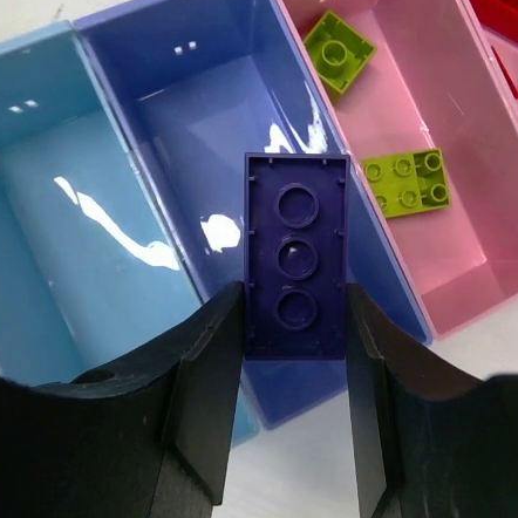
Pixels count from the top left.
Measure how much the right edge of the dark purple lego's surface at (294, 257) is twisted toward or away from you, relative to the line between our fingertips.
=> Away from me by 1 degree
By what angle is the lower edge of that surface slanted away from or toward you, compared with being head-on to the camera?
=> Away from me by 5 degrees
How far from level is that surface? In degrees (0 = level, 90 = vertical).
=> 10 degrees
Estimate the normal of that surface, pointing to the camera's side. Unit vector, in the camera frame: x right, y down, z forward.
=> x=-0.11, y=0.09, z=-0.99
